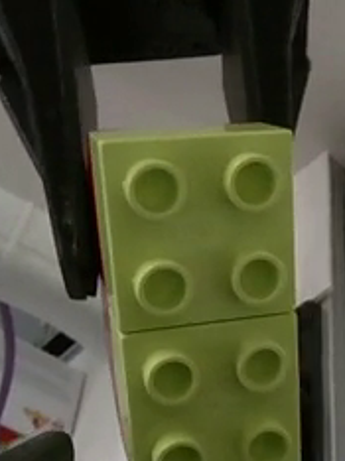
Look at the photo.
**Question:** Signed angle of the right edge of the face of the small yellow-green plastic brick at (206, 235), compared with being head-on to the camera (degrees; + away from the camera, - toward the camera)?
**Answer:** 7

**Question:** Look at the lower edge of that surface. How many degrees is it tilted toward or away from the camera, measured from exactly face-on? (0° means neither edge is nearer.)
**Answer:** 6 degrees away.

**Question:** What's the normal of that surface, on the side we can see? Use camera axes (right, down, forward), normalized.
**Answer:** x=0.08, y=0.10, z=-0.99

